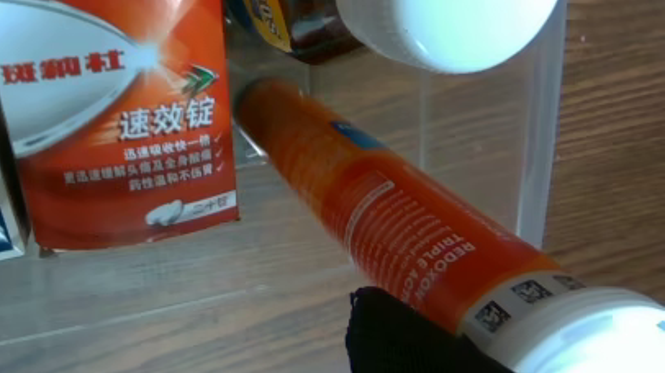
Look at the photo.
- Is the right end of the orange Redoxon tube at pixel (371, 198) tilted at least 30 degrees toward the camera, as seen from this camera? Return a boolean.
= true
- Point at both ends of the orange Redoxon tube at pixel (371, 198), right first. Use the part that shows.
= (529, 336) and (246, 89)
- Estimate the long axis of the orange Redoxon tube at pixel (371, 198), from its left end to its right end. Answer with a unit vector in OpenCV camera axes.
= [0.44, 0.44, -0.79]
